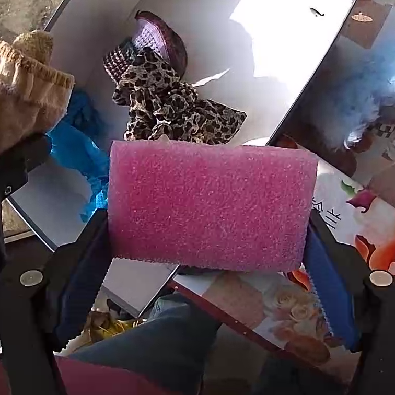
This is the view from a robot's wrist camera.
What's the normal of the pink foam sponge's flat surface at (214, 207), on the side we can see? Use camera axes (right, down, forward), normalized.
(-0.10, 0.20, -0.97)
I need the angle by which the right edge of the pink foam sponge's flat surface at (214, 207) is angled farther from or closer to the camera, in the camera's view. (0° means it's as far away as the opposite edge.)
3° closer
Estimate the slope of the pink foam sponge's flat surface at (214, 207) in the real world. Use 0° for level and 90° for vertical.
9°
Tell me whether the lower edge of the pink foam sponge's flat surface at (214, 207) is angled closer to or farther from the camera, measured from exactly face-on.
farther
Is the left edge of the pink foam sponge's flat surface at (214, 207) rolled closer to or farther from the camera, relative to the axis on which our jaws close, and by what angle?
4° farther
